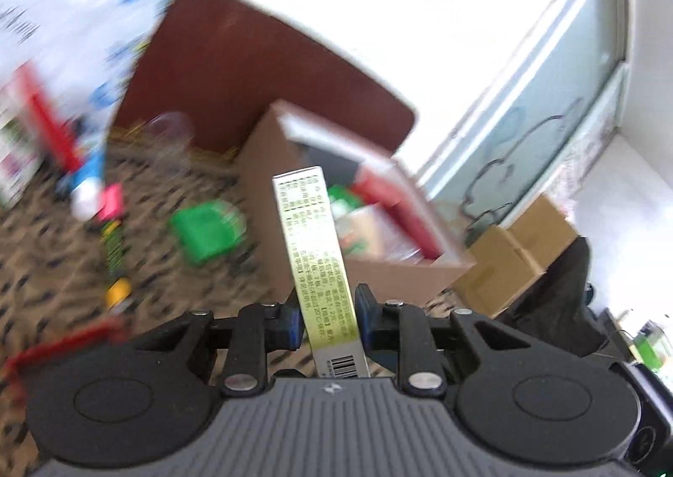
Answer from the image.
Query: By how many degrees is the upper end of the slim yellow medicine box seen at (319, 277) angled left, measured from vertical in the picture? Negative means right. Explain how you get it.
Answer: Ends: upper (295, 170); lower (346, 382)
Result: 14
